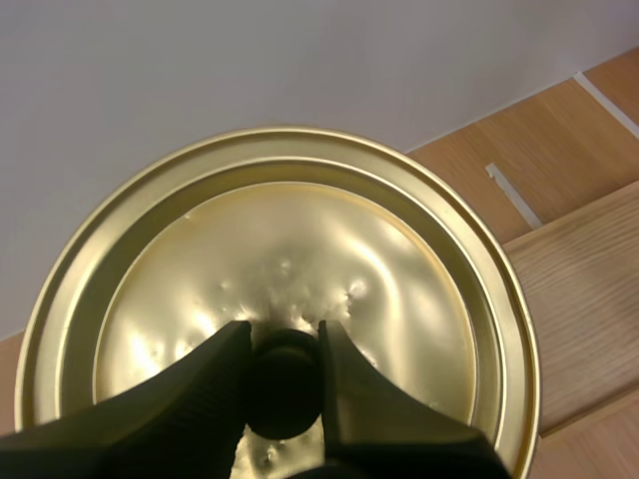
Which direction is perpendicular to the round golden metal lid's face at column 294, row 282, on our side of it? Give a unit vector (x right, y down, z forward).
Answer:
x=0.02, y=-0.13, z=-0.99
